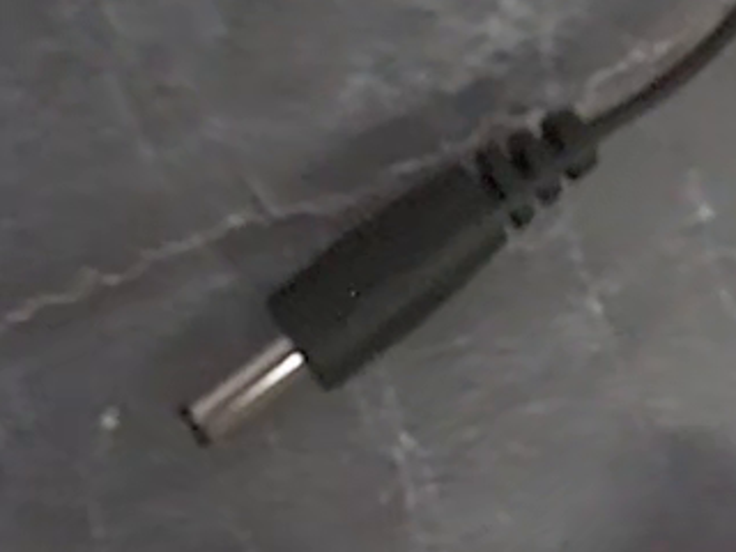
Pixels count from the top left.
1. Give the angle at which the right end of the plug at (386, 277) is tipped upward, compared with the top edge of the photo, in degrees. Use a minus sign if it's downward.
39
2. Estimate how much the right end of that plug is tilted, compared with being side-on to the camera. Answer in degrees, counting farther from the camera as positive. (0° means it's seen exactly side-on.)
1
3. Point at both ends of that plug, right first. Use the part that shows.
(585, 118) and (191, 434)
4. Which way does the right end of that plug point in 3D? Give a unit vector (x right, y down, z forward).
[0.80, -0.60, 0.01]
